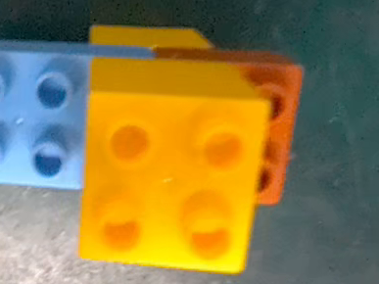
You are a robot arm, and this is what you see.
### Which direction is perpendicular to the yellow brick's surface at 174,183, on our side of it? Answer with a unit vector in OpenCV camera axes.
x=0.19, y=0.23, z=-0.95

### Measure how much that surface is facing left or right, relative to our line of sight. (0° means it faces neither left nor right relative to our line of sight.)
10 degrees right

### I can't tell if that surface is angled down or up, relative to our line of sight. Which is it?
down

